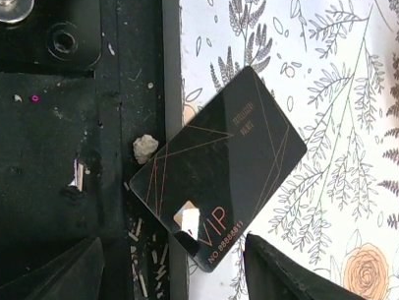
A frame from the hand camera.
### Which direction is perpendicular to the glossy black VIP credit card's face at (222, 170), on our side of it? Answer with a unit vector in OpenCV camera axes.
(0.51, -0.16, -0.85)

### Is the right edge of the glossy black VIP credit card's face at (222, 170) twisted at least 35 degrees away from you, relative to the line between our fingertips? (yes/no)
No.

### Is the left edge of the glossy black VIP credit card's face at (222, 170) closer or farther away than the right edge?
Closer.

